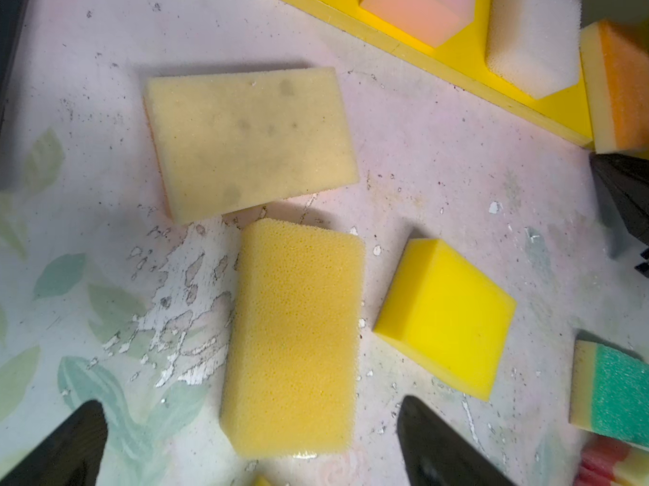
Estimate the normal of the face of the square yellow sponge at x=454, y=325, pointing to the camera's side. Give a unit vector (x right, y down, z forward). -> x=0.54, y=-0.01, z=-0.84
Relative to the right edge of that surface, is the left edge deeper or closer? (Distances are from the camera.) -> closer
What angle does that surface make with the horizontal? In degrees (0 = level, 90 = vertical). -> 1 degree
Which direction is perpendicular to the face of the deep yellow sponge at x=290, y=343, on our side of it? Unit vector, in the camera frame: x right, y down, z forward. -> x=0.53, y=-0.05, z=-0.85
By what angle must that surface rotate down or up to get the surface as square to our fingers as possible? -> turn it down by 32 degrees
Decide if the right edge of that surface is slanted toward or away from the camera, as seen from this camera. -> away from the camera
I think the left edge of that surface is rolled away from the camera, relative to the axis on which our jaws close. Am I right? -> nope
